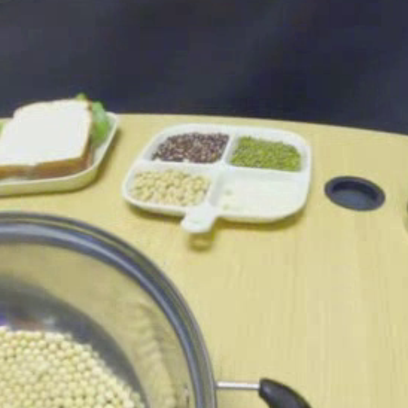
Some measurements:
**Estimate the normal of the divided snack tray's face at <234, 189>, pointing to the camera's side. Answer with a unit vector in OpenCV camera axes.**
[-0.03, -0.81, -0.59]

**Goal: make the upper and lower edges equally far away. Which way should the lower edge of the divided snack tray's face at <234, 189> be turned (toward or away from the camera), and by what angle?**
Turn it away from the camera by 56 degrees.

